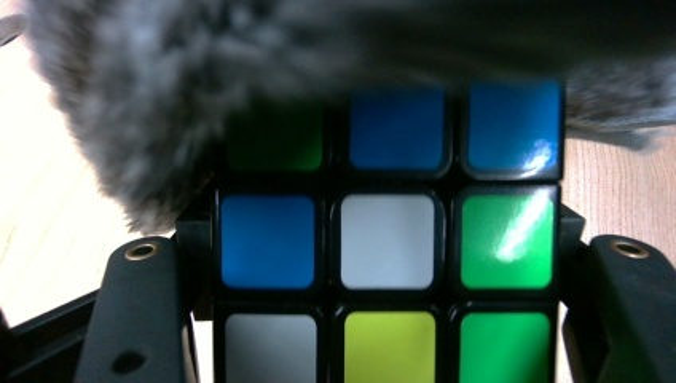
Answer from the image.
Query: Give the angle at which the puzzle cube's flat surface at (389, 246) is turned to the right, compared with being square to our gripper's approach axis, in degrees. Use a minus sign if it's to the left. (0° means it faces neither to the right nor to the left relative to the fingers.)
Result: -2
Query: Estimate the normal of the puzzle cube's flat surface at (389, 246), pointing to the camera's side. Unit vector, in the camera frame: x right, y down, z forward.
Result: (-0.04, 0.00, -1.00)
